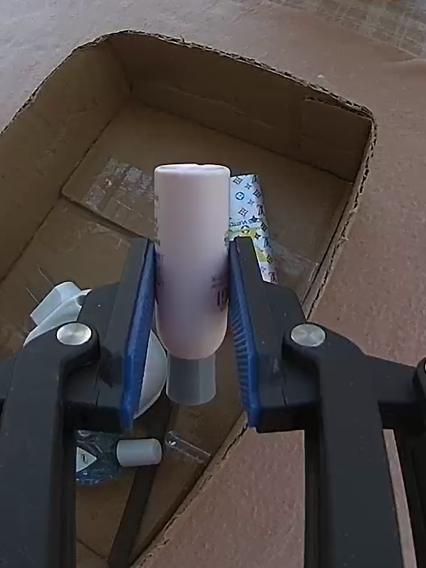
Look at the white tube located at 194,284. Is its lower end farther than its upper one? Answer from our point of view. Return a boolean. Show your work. Ends: lower 193,404; upper 194,164
Axis, upper to lower (right, down, forward): (-0.01, 0.93, 0.38)
Result: true
